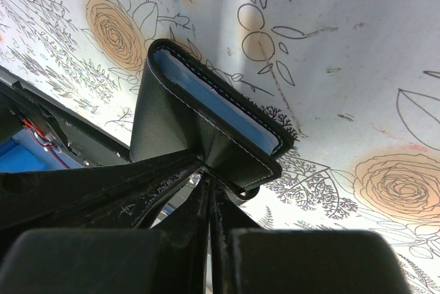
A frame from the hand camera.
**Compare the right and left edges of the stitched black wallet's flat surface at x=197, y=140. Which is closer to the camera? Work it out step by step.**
Normal (right, down, forward): x=-0.50, y=0.64, z=-0.57
Result: right

